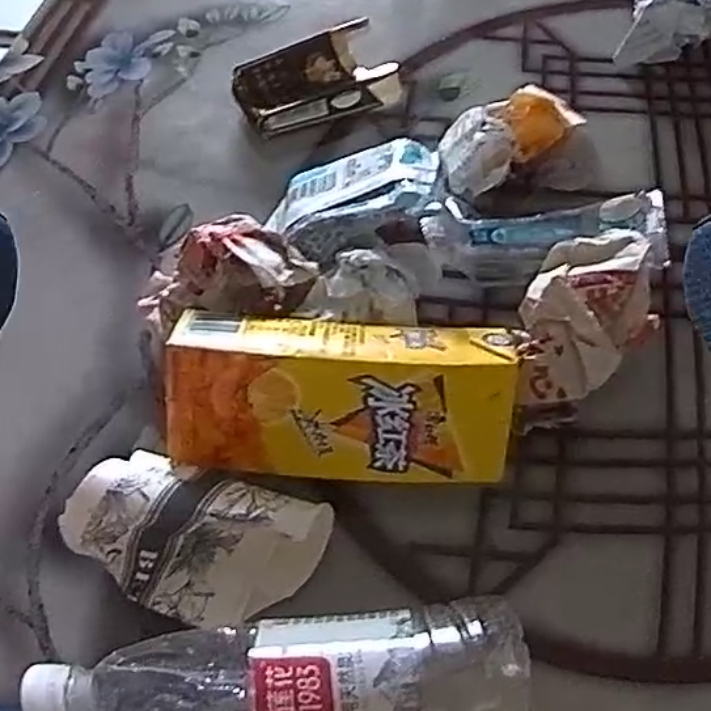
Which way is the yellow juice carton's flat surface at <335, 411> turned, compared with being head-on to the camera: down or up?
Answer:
Down
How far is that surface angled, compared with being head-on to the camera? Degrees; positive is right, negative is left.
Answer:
-4
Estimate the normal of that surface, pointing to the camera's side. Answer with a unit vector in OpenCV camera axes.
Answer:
(-0.03, 0.39, -0.92)
